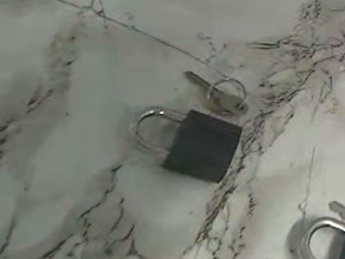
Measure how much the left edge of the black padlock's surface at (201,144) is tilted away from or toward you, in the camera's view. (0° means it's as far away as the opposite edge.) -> 15 degrees toward
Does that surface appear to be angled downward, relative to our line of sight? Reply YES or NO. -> NO
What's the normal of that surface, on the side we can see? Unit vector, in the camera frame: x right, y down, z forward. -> [0.21, -0.51, -0.84]
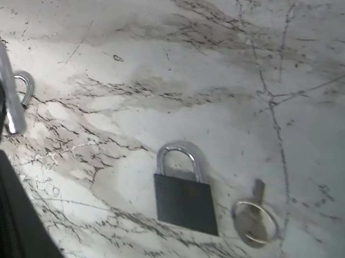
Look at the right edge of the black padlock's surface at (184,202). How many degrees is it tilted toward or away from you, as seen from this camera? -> 8 degrees away
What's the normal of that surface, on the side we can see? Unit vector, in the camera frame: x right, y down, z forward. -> [0.14, -0.26, -0.96]
